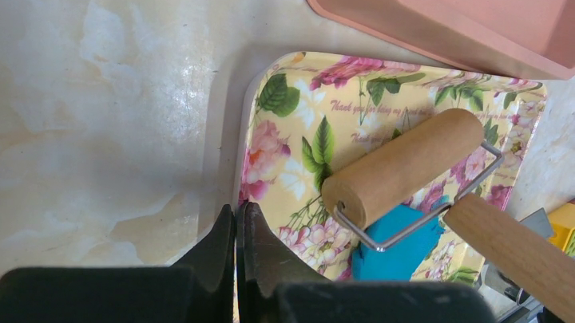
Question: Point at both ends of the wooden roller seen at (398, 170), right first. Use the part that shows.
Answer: (478, 120) and (330, 213)

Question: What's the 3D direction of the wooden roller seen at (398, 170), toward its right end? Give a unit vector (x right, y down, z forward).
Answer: (0.77, -0.40, 0.49)

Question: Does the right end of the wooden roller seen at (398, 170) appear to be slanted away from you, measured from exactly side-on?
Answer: yes

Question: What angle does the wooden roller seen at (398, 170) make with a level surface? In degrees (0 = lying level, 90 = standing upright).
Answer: 1°

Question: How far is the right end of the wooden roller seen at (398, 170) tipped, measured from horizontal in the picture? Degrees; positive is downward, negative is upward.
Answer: -32

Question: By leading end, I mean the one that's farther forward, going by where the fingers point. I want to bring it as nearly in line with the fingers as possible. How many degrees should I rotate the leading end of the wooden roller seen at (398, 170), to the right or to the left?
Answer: turn it left by 56°

